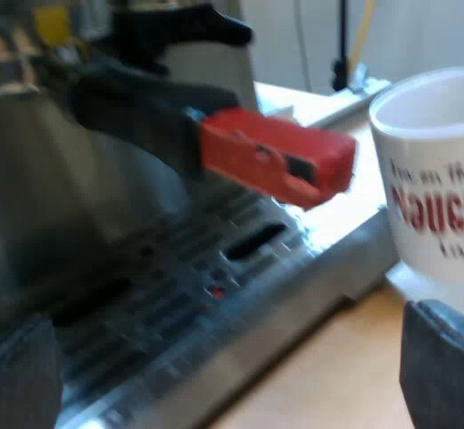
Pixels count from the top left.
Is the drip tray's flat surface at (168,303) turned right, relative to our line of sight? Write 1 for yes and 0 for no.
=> 0
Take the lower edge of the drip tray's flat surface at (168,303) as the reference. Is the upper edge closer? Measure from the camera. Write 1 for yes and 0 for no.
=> 0
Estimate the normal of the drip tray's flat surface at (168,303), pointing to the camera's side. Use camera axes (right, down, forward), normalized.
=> [-0.09, -0.86, -0.51]
